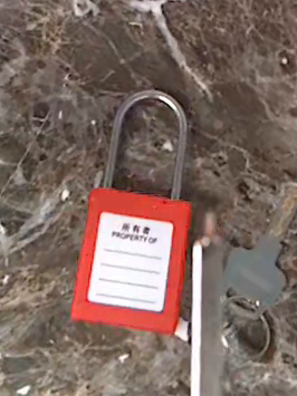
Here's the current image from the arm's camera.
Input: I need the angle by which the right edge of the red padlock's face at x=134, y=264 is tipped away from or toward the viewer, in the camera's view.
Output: 1 degree away from the viewer
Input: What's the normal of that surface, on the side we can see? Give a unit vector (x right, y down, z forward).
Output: [0.03, -0.20, -0.98]
